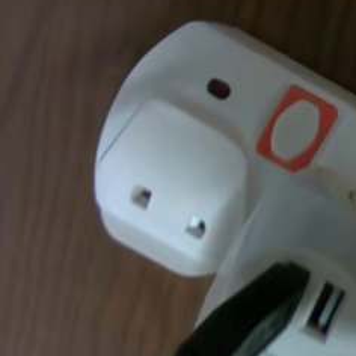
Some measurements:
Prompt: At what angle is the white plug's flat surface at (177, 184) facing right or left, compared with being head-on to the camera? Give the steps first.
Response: Normal (right, down, forward): x=-0.58, y=0.19, z=-0.79
Result: 37° left

